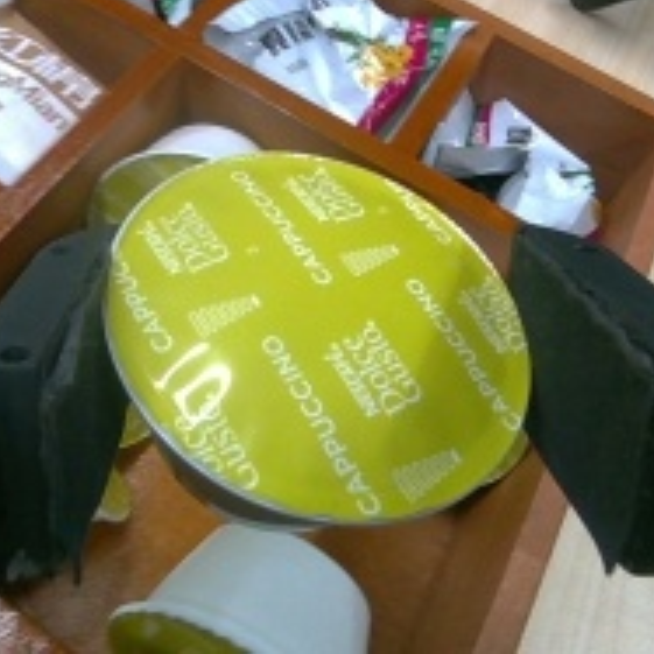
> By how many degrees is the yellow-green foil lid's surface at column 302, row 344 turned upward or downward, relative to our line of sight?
28 deg up
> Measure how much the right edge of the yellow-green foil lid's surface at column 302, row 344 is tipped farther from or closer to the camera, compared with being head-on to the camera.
10 deg farther
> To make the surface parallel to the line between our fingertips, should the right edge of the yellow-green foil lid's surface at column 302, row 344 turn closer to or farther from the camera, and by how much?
turn it 5 deg closer to the camera
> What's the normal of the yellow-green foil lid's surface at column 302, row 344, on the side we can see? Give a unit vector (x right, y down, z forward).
[0.18, -0.49, -0.85]
